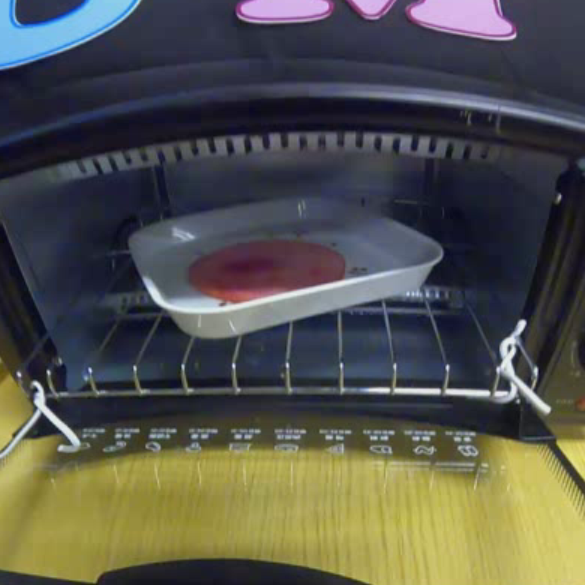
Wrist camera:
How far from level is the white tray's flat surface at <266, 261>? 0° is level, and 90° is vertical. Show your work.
Normal (right, down, forward): (-0.04, -0.84, -0.55)
Up: (-0.03, -0.88, -0.48)
Result: 5 degrees.

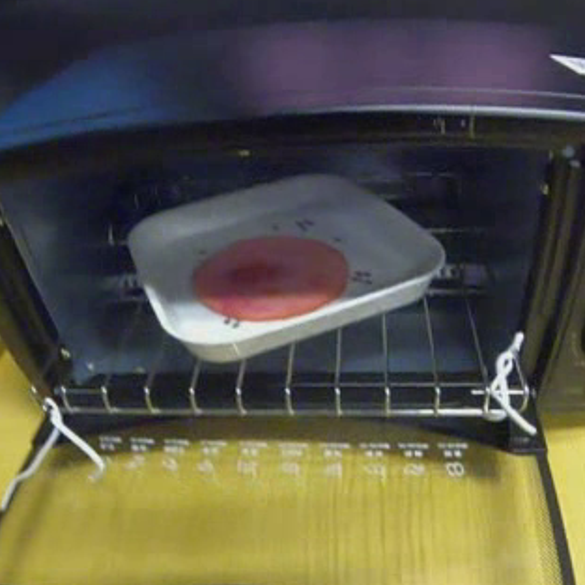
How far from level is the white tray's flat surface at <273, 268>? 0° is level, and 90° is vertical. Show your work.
Normal (right, down, forward): (-0.10, -0.74, -0.67)
Up: (-0.09, -0.80, -0.59)
Result: 6 degrees.

